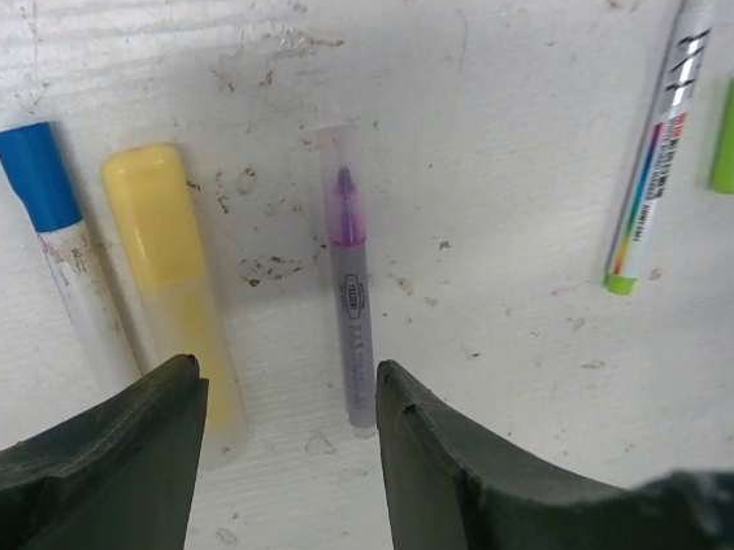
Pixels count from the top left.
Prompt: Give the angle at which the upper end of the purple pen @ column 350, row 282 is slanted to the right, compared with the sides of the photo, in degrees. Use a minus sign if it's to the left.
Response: -5

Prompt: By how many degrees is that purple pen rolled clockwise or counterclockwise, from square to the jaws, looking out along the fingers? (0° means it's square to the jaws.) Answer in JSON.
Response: {"direction": "CCW", "degrees": 8}

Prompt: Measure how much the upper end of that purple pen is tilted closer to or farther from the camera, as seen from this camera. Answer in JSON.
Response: {"direction": "closer", "degrees": 21}

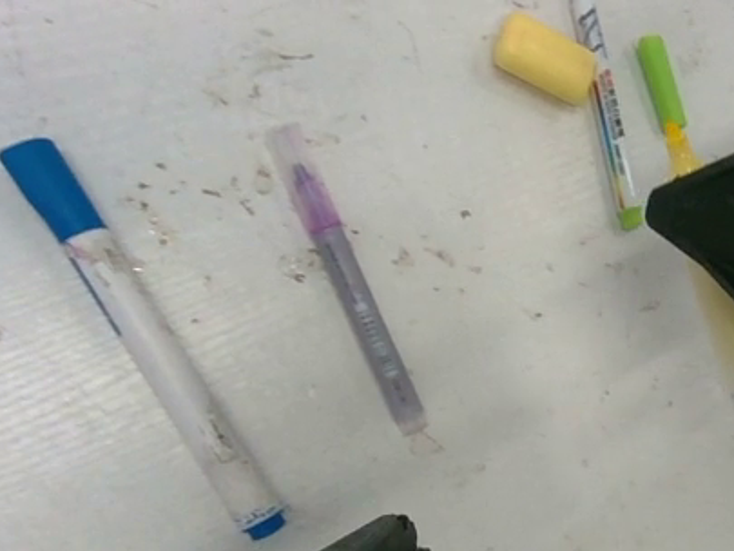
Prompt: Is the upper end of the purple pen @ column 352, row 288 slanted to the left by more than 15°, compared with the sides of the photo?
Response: Yep

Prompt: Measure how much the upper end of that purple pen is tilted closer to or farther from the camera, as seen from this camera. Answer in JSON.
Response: {"direction": "farther", "degrees": 8}

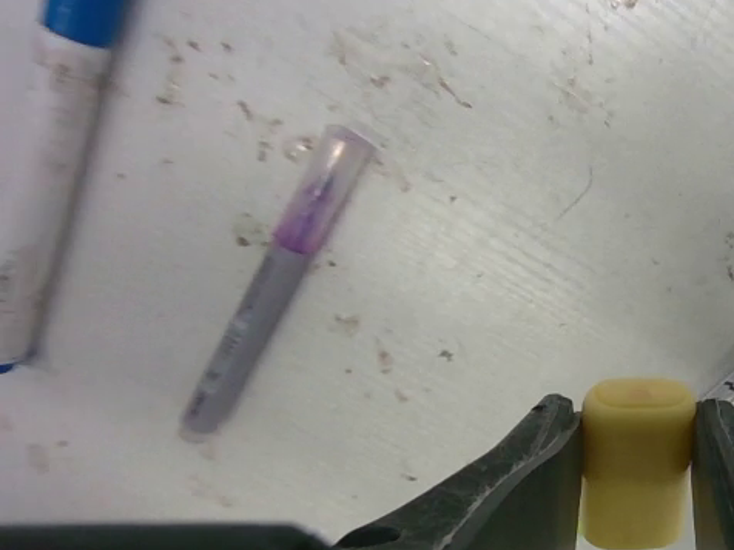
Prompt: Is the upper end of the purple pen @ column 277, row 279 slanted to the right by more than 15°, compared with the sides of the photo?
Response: Yep

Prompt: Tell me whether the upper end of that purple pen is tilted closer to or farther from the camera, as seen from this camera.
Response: Closer

